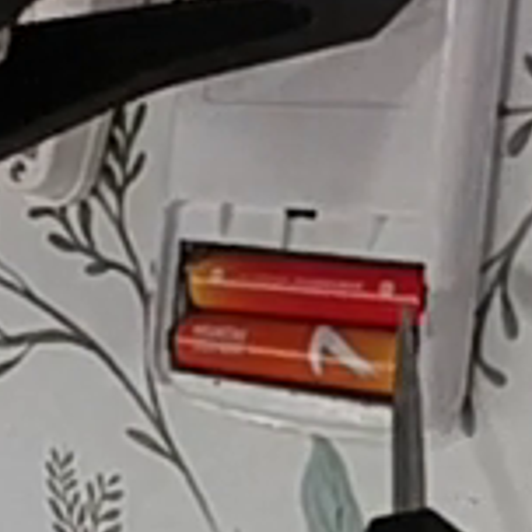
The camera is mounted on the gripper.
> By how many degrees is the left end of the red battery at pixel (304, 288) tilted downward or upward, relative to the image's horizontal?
6 degrees up
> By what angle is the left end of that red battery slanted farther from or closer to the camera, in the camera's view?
28 degrees farther
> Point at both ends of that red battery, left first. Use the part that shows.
(185, 276) and (424, 300)
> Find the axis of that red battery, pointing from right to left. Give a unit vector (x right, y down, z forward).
(-0.86, -0.08, 0.50)
